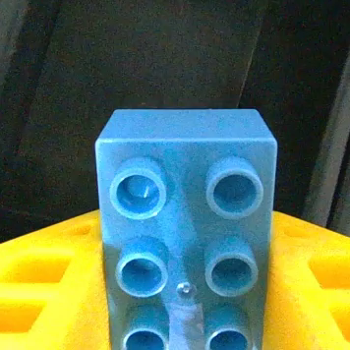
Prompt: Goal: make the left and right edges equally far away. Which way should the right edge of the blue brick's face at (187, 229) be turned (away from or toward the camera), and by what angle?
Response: turn it 2 deg toward the camera

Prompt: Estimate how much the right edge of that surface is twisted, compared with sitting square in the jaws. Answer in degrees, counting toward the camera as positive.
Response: -2

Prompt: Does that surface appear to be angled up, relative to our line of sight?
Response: no

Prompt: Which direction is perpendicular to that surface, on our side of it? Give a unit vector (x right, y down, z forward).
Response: (0.00, 0.37, -0.93)

